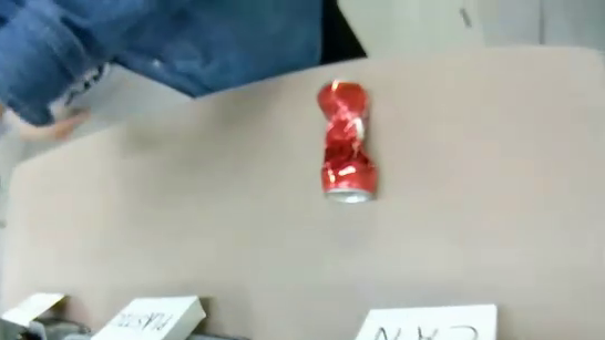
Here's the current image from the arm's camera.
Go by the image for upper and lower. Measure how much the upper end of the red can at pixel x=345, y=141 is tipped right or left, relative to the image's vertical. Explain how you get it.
Ends: upper x=343, y=80; lower x=347, y=202
Result: 2° left.
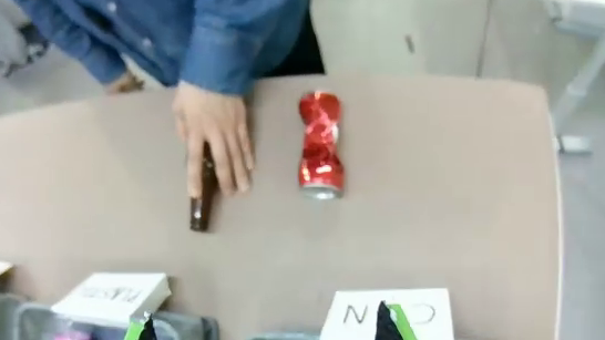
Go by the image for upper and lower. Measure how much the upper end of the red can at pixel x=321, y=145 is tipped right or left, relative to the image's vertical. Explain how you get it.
Ends: upper x=320, y=91; lower x=321, y=198
Result: 1° left.
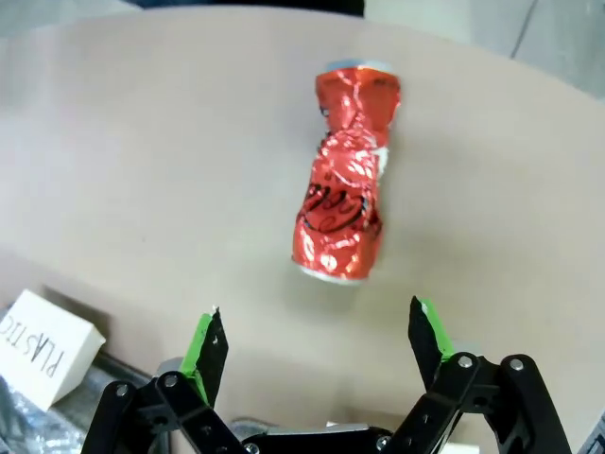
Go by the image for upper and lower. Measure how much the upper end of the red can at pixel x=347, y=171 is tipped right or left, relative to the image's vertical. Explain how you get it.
Ends: upper x=364, y=61; lower x=328, y=281
Result: 9° right.
